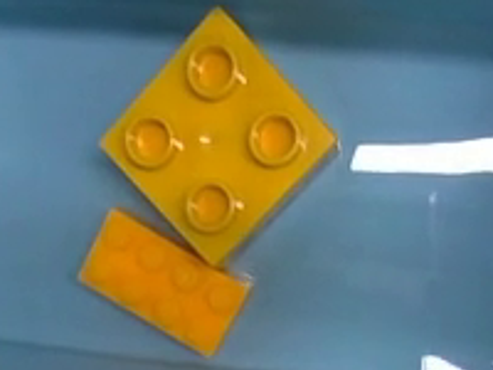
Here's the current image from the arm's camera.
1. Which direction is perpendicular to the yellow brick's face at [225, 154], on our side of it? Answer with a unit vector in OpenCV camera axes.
(-0.09, -0.06, -0.99)
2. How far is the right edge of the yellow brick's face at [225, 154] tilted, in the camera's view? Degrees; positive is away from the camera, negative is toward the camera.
-6
